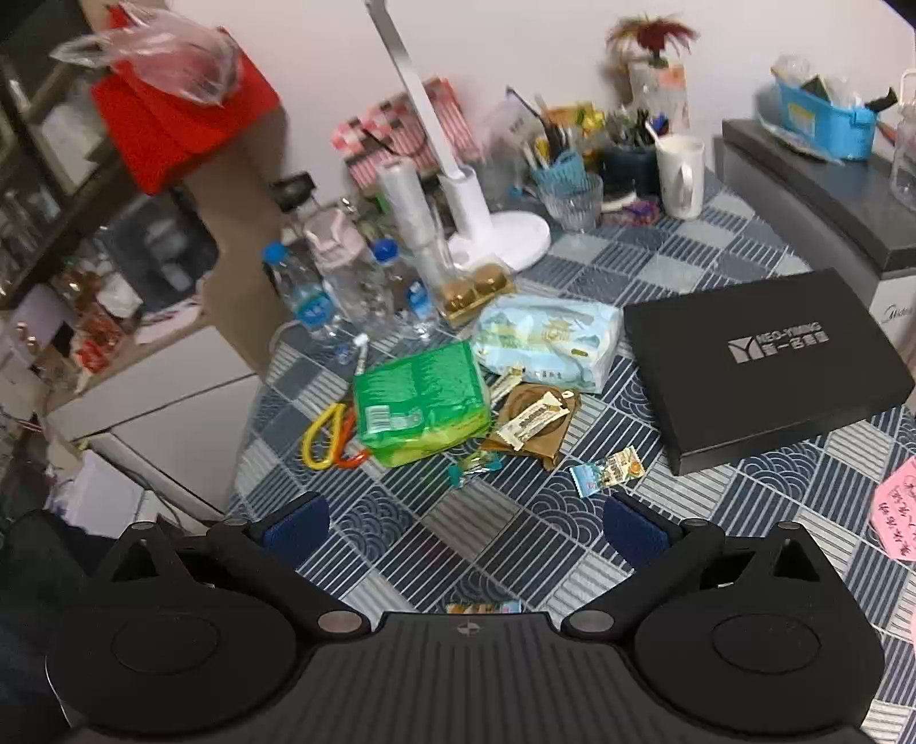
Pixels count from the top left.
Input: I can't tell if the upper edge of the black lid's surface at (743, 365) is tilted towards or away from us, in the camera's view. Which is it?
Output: Away from us.
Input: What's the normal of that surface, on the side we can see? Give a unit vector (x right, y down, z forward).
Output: (-0.31, -0.63, -0.71)
